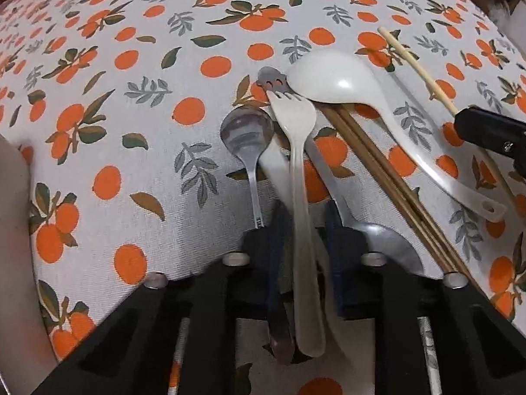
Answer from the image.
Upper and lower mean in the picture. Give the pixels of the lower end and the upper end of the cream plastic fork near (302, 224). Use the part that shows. (312, 357) and (292, 89)
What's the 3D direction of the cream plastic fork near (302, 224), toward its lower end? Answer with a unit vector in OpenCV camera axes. x=0.02, y=0.97, z=-0.23
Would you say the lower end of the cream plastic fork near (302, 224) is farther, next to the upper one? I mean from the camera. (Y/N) N
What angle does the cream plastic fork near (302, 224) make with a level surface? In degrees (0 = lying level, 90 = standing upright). 5 degrees
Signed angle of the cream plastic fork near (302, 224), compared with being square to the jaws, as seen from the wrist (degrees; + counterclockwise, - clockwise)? 6
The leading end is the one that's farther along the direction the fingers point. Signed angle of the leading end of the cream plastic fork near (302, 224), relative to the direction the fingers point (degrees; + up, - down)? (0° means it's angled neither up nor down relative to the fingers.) 50
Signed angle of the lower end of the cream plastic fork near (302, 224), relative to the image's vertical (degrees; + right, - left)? 4
